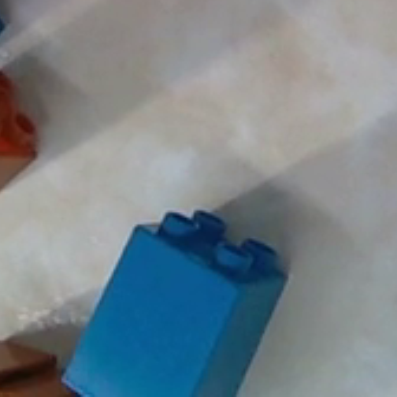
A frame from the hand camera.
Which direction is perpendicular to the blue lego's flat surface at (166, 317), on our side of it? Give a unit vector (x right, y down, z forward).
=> (-0.44, -0.02, -0.90)
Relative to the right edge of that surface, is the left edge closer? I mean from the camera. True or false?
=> False
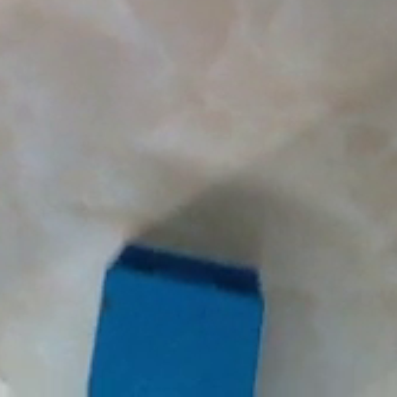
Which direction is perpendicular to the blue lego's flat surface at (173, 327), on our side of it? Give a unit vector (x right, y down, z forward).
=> (-0.02, 0.05, -1.00)
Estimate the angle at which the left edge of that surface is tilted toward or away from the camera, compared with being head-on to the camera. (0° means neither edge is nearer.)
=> Away from the camera by 3 deg
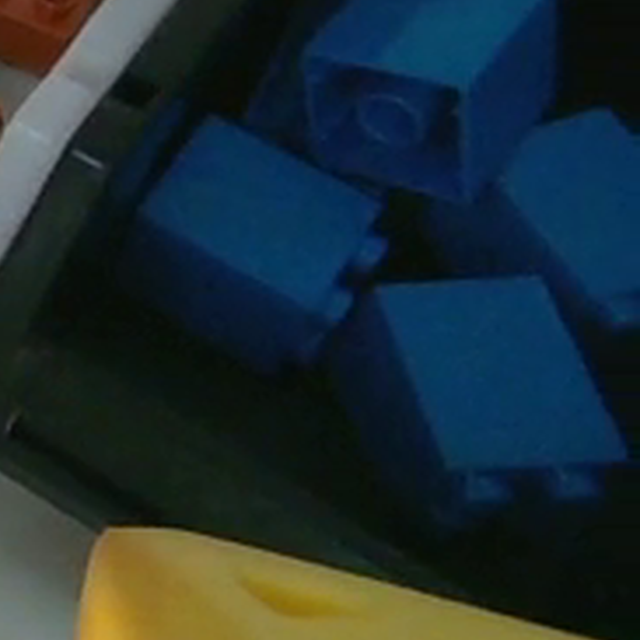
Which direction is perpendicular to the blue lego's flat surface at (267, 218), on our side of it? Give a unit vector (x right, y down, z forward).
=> (0.30, -0.40, -0.86)
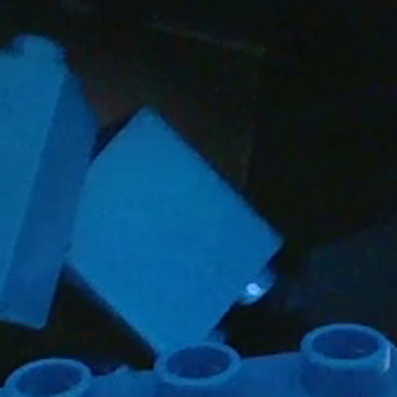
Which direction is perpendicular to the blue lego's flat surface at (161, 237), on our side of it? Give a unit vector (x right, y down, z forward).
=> (0.33, -0.06, -0.94)
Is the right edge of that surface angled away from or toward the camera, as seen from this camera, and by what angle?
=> Away from the camera by 17 deg
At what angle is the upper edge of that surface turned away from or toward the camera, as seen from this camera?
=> Away from the camera by 1 deg
